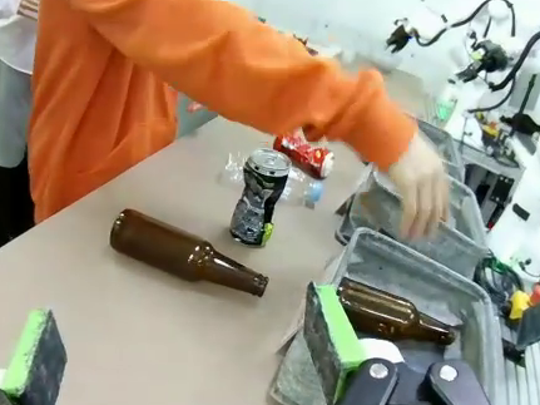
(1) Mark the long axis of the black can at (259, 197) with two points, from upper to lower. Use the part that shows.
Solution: (273, 150) and (244, 244)
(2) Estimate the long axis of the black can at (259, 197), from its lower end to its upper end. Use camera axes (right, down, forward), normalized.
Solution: [0.26, -0.79, -0.55]
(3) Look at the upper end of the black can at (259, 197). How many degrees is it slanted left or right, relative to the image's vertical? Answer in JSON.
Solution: {"direction": "right", "degrees": 17}
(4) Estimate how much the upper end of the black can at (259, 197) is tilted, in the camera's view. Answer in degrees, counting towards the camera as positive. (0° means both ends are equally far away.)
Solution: 34
